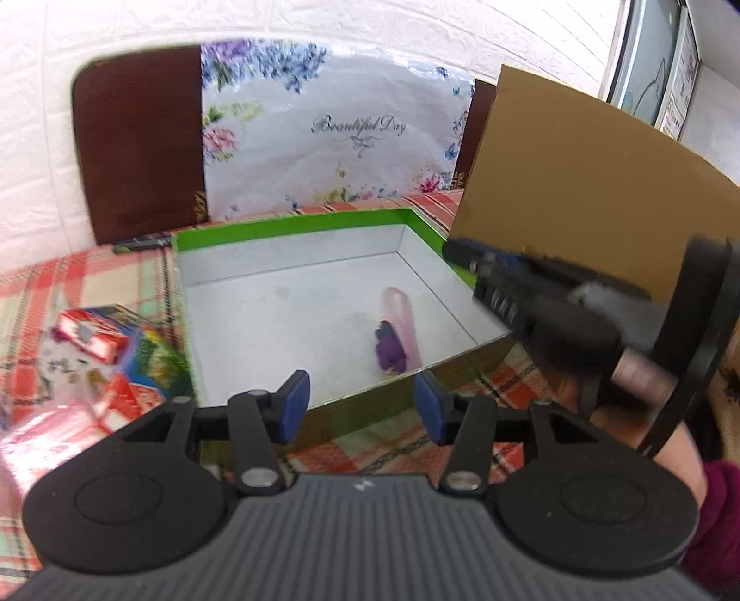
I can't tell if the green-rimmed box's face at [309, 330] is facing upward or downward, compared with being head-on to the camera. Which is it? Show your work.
Normal (right, down, forward): [0.20, -0.72, -0.66]
Result: upward
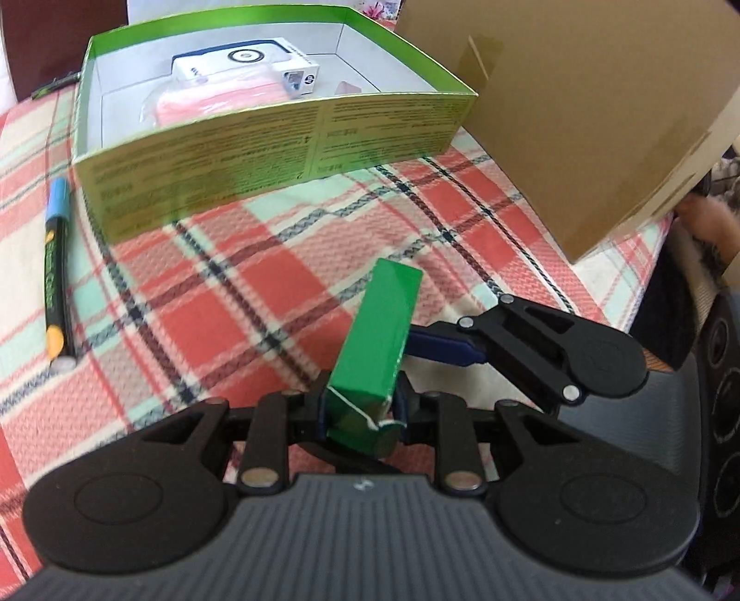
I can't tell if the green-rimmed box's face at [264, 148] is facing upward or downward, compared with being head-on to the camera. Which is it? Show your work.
Normal (right, down, forward): [0.54, 0.79, -0.29]
Result: downward
